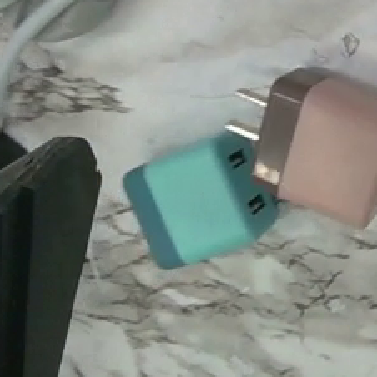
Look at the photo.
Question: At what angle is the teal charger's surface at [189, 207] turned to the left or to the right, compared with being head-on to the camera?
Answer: left by 30°

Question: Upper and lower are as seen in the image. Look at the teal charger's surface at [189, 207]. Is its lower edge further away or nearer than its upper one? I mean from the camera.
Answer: further away

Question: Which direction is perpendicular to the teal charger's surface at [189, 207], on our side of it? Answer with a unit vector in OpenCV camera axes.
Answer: x=-0.48, y=0.30, z=-0.83

